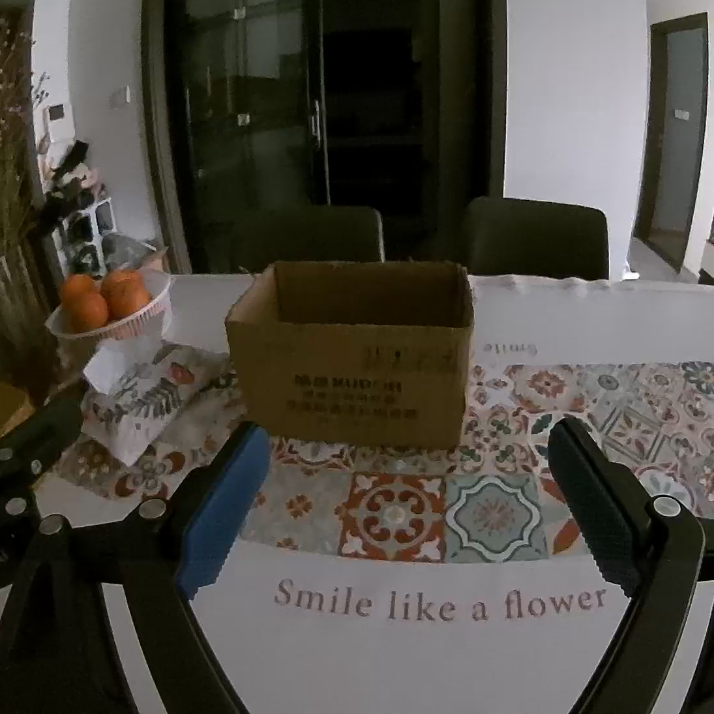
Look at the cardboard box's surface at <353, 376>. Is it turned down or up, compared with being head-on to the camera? Down
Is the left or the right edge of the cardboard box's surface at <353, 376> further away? The left edge
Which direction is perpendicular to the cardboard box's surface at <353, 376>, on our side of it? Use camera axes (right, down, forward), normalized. [-0.18, 0.58, -0.79]
